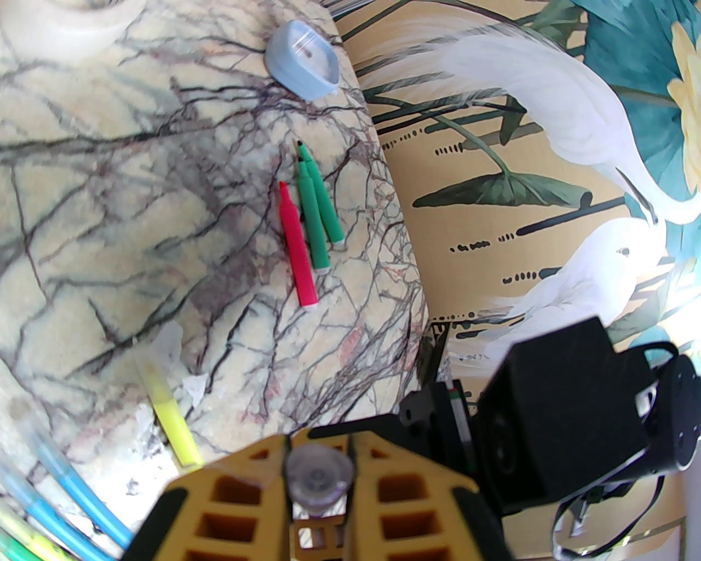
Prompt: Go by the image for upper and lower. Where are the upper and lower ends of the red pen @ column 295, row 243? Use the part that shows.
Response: column 281, row 181 and column 310, row 305

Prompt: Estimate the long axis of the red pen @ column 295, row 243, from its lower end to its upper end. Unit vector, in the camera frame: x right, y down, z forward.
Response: x=-0.23, y=-0.97, z=-0.03

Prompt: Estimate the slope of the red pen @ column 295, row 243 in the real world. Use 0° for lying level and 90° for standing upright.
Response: 3°.

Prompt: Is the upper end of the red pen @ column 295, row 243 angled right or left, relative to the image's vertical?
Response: Left.

